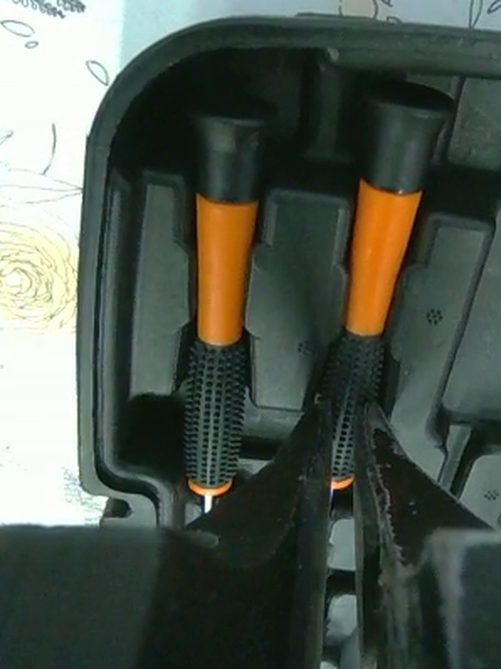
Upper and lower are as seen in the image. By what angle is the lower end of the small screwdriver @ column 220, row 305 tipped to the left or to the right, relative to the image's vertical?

3° left.

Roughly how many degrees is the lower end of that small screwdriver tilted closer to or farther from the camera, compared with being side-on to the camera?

36° farther.

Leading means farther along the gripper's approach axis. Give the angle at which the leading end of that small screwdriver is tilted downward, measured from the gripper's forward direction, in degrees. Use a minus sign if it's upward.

-74

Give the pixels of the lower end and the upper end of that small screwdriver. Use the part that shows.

column 211, row 510 and column 231, row 97

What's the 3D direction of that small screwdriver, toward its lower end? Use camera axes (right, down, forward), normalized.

x=-0.07, y=0.82, z=0.57

